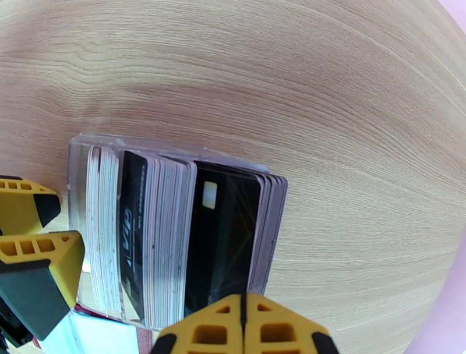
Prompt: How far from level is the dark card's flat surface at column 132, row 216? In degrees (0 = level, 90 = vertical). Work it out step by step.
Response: Normal (right, down, forward): x=-0.57, y=-0.01, z=-0.82
Up: x=0.18, y=0.16, z=-0.97
Result: 46°

